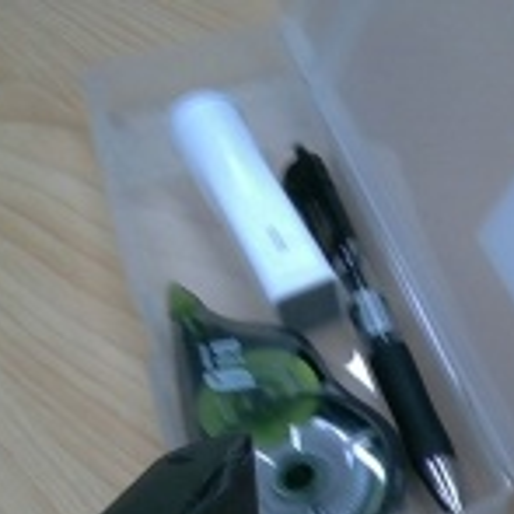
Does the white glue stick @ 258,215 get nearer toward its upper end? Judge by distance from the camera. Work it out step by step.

Ends: upper 184,97; lower 325,321
Axis, lower to upper (right, down, forward): [-0.36, -0.63, 0.69]
Result: No.

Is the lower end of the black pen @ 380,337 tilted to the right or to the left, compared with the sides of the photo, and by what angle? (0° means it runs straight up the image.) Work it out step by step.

Ends: lower 458,512; upper 297,149
Result: Right by 24°.

